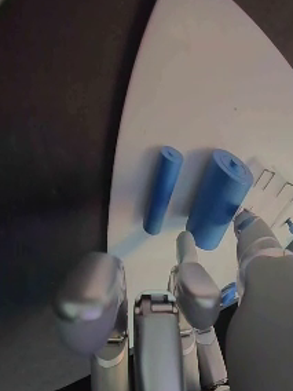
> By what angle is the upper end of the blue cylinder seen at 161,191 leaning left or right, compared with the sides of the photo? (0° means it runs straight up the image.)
16 degrees right
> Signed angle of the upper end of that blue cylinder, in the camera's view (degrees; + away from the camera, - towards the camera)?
-35
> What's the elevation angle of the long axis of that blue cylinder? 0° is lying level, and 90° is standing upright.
0 degrees
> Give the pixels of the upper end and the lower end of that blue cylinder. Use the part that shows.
174,149 and 150,234
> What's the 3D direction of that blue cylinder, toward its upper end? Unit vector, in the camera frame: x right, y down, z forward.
[0.22, -0.79, -0.58]
